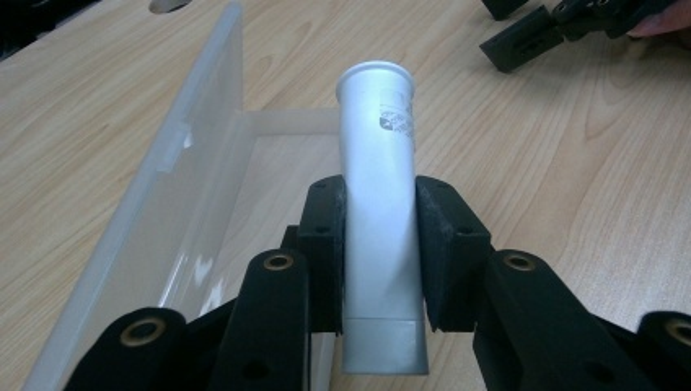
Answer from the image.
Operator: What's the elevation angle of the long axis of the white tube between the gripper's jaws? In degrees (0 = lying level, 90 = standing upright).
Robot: 13°
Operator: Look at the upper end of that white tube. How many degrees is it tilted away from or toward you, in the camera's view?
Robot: 20° away from me
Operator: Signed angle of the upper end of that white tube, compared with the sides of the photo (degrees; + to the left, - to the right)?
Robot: 2
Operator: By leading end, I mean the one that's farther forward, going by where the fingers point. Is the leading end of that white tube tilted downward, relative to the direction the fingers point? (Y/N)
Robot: N
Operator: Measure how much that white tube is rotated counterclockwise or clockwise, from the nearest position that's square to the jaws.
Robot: 0°
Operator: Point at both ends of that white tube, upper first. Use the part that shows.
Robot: 375,62 and 385,373
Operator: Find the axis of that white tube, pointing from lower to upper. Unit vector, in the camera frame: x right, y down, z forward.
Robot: x=0.00, y=-0.94, z=0.34
